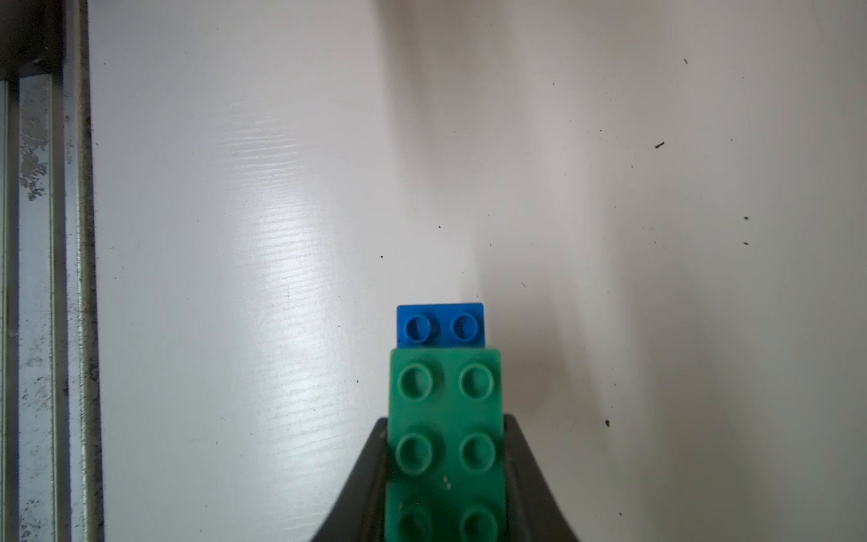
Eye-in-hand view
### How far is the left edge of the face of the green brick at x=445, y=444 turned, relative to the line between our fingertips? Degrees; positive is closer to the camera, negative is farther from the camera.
-2

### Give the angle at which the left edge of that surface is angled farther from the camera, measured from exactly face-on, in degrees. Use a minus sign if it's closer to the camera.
1

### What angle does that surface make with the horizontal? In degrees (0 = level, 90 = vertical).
5°.

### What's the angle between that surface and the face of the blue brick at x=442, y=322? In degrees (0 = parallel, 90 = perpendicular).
6°.

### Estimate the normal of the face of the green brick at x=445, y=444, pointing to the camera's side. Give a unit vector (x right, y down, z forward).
(-0.04, -0.17, -0.98)

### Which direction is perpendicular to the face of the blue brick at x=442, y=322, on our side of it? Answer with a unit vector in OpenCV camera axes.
(0.04, -0.10, -0.99)

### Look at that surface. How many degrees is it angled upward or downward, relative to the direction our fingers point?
33° upward.

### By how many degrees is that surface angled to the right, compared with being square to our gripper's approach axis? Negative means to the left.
3

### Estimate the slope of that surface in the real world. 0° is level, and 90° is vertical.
1°.

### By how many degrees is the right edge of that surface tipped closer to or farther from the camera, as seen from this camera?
4° farther from the camera.

